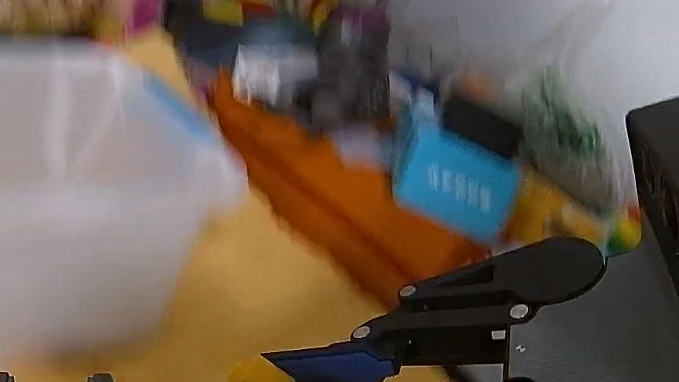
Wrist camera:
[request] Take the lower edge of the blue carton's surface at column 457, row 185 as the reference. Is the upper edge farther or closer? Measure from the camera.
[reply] closer
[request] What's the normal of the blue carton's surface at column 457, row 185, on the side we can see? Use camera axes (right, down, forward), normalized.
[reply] (-0.05, 0.31, -0.95)
